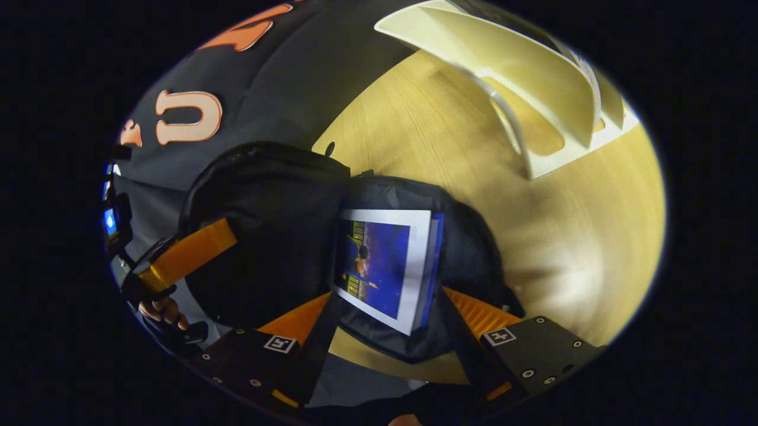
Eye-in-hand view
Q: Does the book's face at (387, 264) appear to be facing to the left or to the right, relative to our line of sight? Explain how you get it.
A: Normal (right, down, forward): [-0.71, -0.06, -0.70]
Result: To the left
